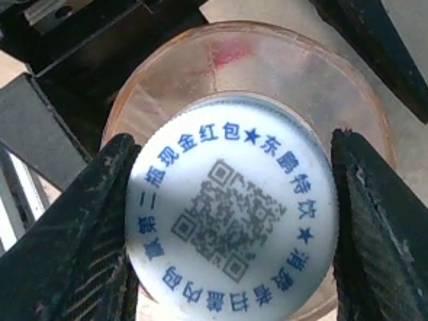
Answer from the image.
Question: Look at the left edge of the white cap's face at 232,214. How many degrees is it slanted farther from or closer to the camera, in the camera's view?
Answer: 7 degrees farther

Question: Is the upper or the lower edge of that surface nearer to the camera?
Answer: Upper

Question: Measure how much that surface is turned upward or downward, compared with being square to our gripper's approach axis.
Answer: 37 degrees up

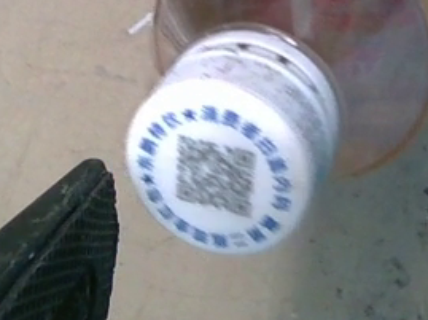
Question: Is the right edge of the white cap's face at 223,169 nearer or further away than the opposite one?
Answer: Nearer

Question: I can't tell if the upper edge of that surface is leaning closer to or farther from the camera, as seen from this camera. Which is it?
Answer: Closer

